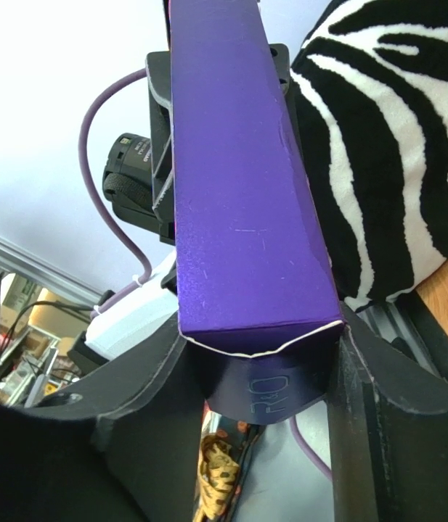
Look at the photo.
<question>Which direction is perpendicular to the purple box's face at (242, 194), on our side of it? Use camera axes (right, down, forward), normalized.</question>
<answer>(-0.09, -0.55, -0.83)</answer>
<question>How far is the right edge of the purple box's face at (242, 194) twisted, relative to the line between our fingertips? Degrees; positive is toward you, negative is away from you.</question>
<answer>0</answer>
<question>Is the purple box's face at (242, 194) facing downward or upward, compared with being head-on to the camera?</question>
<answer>Up.</answer>
